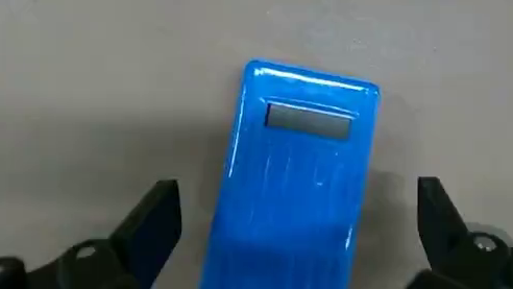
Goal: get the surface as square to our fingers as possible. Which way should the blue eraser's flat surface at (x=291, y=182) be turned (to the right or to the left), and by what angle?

Turn it 5 deg left

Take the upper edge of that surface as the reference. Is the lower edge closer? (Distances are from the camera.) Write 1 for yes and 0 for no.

0

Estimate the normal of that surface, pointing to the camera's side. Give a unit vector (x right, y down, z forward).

x=-0.08, y=0.18, z=-0.98

